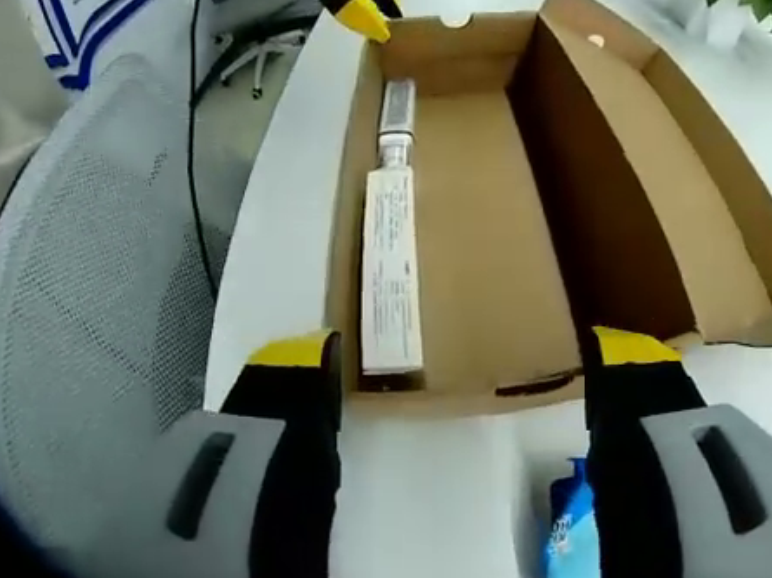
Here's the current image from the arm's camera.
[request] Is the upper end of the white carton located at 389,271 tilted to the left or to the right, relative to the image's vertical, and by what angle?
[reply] 0°.
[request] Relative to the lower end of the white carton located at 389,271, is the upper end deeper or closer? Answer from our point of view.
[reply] Deeper.
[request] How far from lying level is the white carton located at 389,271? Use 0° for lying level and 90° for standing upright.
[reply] 1°.
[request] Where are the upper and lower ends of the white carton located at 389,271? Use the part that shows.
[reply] 391,166 and 391,374
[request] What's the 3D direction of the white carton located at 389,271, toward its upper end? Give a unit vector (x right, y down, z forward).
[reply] (0.01, -0.92, 0.39)
